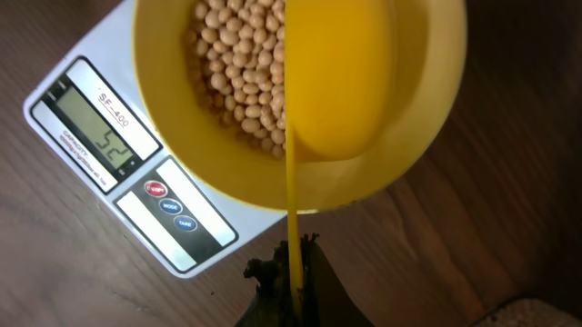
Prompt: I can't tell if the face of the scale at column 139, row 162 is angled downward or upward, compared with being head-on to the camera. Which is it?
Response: Down.

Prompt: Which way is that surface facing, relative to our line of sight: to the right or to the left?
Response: Left.

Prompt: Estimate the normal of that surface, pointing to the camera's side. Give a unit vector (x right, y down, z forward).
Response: (-0.08, 0.30, -0.95)

